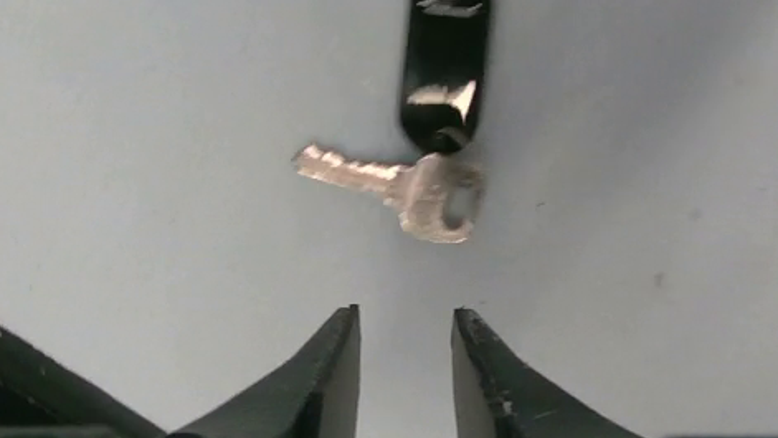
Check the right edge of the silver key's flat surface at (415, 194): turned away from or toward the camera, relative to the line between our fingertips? toward
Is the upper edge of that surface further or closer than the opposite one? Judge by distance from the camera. closer
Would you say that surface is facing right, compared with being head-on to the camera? no
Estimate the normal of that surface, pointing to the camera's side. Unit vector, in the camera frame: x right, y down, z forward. [-0.20, 0.31, -0.93]
